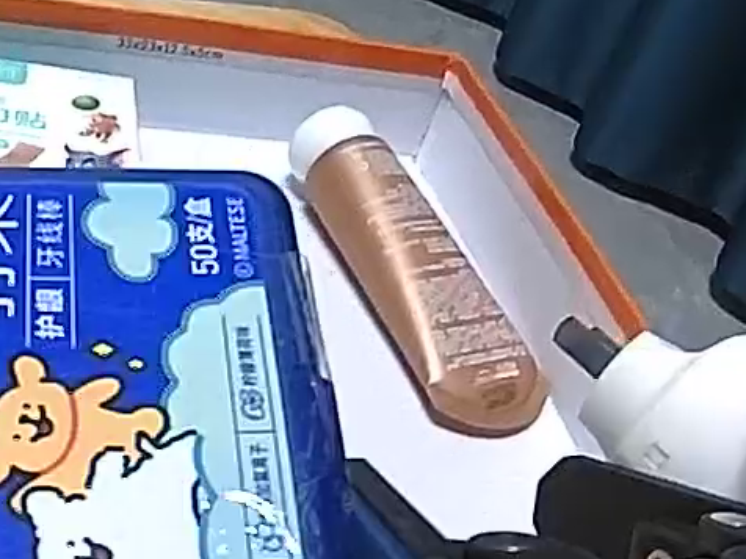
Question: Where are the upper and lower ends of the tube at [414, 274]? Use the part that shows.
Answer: [314, 113] and [509, 437]

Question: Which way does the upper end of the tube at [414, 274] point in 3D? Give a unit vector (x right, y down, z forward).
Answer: [-0.46, -0.78, 0.43]

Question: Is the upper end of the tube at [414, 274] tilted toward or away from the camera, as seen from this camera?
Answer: Away from the camera.

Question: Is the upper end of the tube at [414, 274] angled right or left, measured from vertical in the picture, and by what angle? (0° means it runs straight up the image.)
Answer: 31 degrees left.

